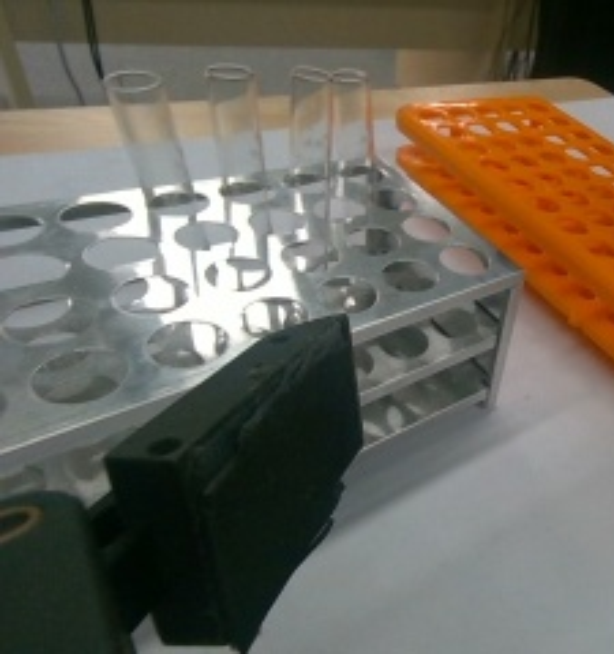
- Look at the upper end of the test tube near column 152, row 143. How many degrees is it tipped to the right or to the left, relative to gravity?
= 4 degrees to the left
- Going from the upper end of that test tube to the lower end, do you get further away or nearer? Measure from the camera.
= further away
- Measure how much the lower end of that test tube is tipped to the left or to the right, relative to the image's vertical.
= 18 degrees to the right
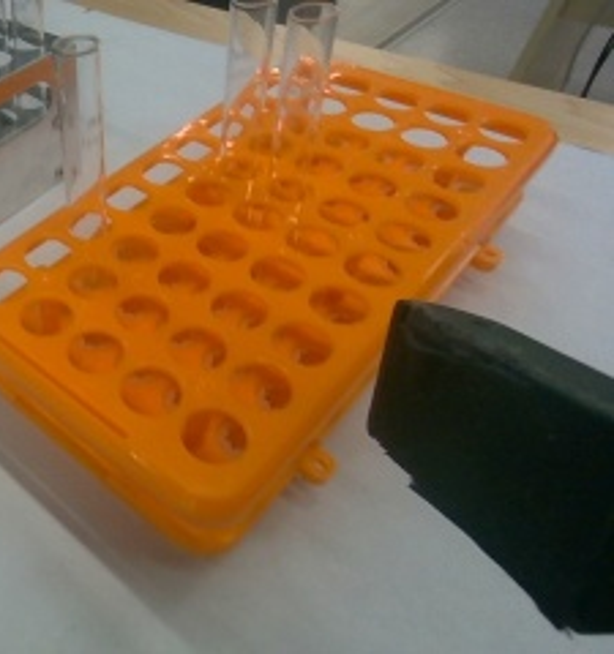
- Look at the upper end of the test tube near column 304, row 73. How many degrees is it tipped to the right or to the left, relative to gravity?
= 8 degrees to the left
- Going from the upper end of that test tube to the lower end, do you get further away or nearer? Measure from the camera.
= further away
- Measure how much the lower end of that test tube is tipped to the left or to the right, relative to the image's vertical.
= 6 degrees to the left
